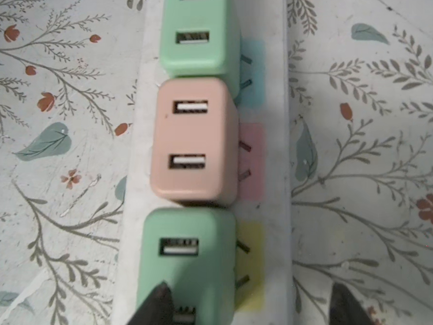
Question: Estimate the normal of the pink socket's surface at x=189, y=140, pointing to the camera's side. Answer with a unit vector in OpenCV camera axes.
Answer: (-0.18, -0.16, -0.97)

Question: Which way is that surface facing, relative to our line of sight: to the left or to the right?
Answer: Left

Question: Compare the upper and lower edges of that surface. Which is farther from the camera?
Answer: Upper

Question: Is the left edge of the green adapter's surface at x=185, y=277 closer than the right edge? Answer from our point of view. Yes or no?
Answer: No

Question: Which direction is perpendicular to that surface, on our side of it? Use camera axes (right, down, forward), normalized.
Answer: (-0.16, -0.15, -0.98)

